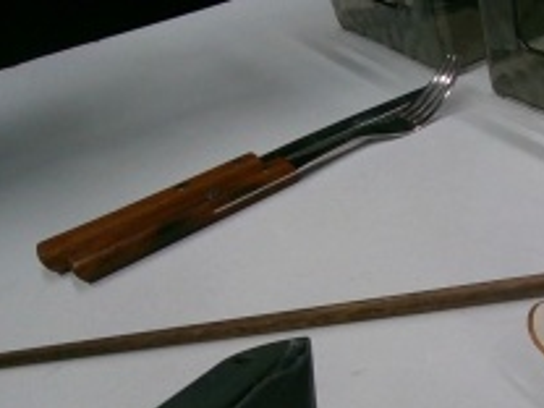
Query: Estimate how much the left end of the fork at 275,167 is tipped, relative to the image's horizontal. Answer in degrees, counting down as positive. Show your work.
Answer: Ends: left 46,267; right 465,85
Result: 23
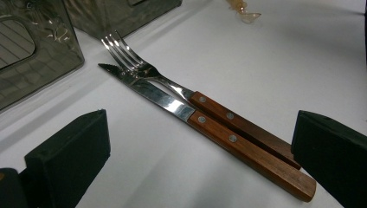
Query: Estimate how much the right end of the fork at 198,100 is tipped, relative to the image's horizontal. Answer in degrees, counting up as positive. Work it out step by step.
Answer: Ends: right 304,161; left 99,43
Result: -30
